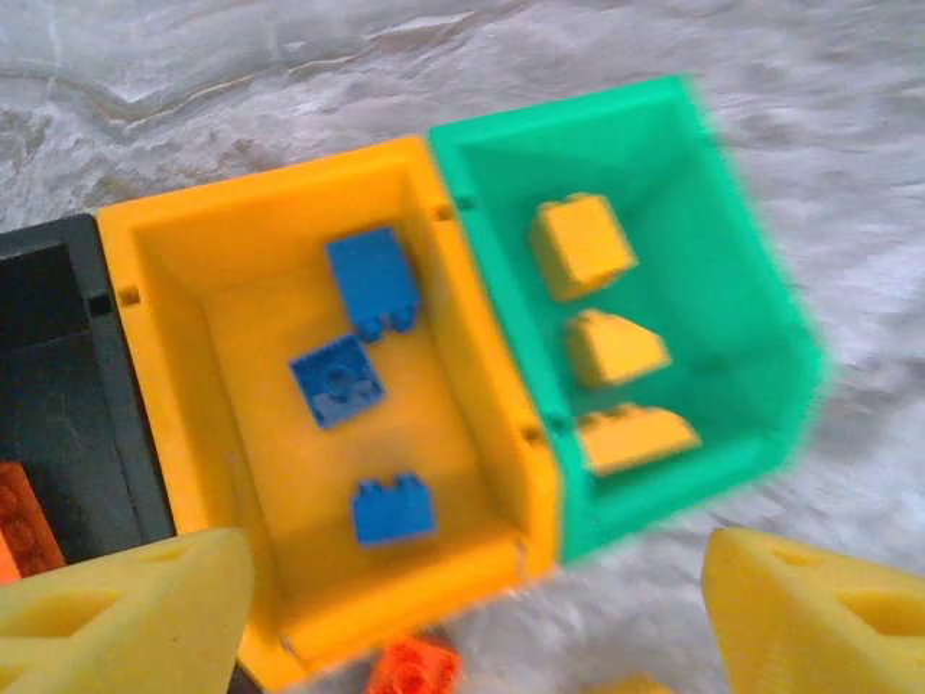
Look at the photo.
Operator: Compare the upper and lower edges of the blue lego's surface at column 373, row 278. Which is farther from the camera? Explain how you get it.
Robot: Normal (right, down, forward): [0.12, -0.20, -0.97]
Result: Upper
